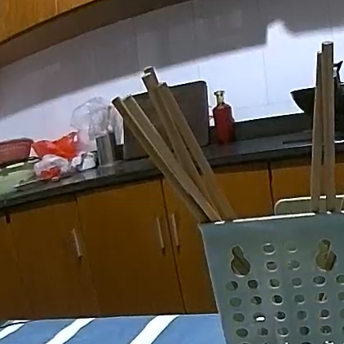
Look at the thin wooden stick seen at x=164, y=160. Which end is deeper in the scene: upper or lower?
the lower end
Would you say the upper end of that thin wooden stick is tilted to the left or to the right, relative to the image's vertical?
to the left
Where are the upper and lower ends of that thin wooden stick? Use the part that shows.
x=118, y=96 and x=212, y=224
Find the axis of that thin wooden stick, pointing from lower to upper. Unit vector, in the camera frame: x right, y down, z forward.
(-0.57, -0.76, -0.31)
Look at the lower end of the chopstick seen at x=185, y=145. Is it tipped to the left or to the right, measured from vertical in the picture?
to the right
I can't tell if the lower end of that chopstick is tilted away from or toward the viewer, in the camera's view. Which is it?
away from the viewer
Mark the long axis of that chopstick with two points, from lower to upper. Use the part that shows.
x=228, y=221 and x=145, y=68
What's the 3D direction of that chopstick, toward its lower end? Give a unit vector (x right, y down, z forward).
(0.49, 0.82, 0.30)
